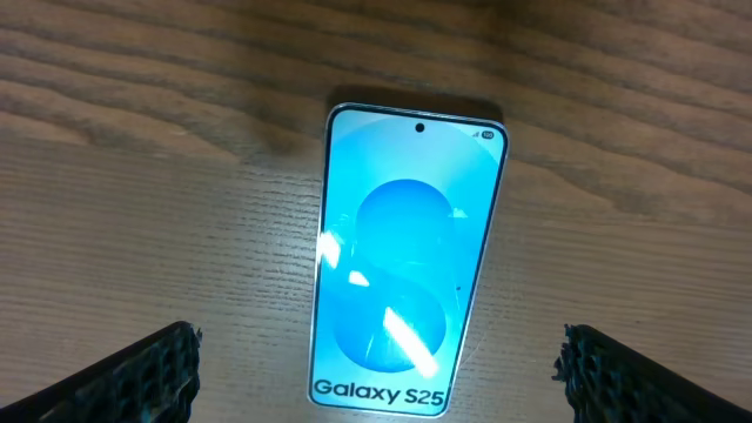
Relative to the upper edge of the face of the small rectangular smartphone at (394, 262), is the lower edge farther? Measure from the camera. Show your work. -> Normal (right, down, forward): [-0.01, 0.33, -0.94]
Result: yes
